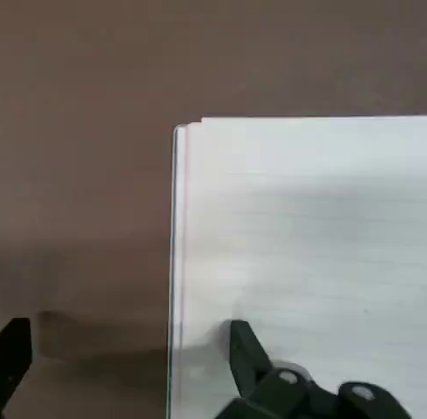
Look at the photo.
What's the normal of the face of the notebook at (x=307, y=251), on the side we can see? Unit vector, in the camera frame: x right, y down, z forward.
x=0.06, y=0.03, z=-1.00

